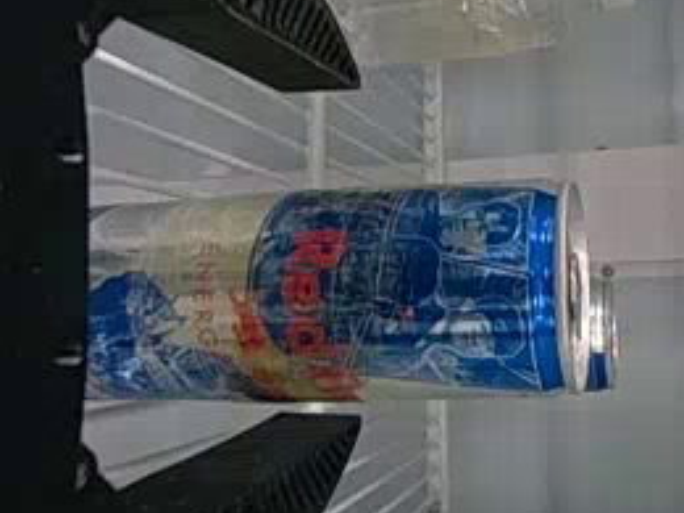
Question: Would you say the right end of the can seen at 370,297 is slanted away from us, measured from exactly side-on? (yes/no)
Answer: No

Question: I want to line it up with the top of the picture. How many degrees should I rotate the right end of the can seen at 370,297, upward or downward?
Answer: Turn it 3 deg downward

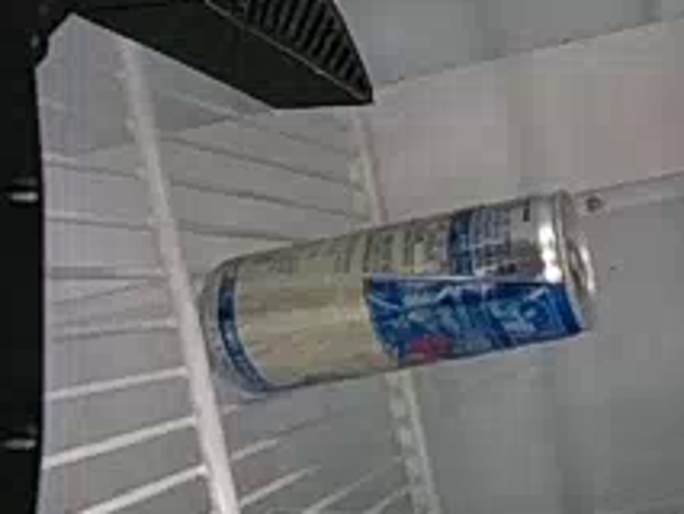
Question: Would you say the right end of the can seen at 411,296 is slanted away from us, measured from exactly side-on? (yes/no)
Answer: No

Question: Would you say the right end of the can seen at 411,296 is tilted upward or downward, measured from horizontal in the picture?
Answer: Upward

